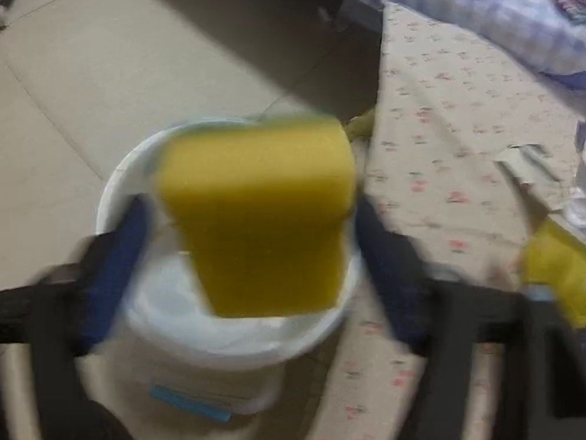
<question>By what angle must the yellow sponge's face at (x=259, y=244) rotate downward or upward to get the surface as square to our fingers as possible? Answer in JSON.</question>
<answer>{"turn": "up", "degrees": 14}</answer>
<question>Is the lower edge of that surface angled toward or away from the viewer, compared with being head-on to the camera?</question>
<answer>Away</answer>
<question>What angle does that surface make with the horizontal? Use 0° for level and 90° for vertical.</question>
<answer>69°</answer>
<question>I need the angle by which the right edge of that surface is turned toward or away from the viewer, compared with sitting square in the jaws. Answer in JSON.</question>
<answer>{"direction": "toward", "degrees": 2}</answer>
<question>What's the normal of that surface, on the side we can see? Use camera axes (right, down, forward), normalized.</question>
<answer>x=0.07, y=0.73, z=-0.68</answer>
